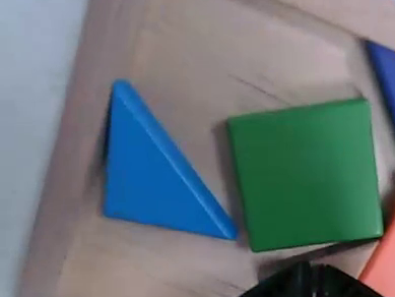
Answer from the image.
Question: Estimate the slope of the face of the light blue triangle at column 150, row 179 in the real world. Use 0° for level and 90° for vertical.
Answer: 2°

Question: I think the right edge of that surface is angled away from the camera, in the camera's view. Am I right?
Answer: No

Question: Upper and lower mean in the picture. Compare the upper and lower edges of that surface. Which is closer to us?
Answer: The upper edge

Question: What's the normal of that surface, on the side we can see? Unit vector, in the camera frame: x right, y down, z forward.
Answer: x=-0.31, y=0.14, z=-0.94

